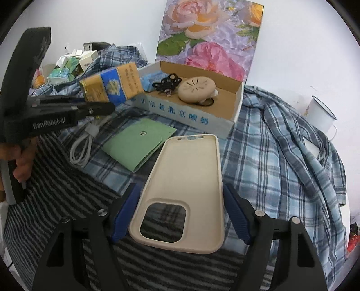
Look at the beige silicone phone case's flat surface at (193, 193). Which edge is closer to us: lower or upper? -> The lower edge
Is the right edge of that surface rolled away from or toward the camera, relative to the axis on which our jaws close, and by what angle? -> Toward the camera by 1 deg
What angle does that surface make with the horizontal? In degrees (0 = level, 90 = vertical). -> 9 deg
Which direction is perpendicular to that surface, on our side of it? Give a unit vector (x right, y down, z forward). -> (-0.02, -0.75, -0.66)
